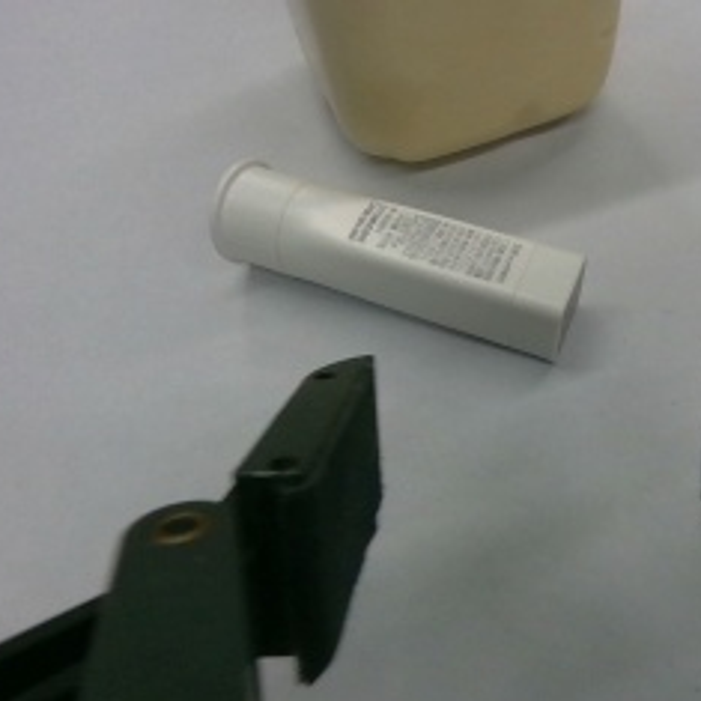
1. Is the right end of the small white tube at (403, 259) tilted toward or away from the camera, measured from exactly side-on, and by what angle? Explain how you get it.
Ends: right (575, 306); left (215, 207)
Axis, left to right (right, down, forward): (0.89, 0.28, -0.36)
Result: toward by 21 degrees
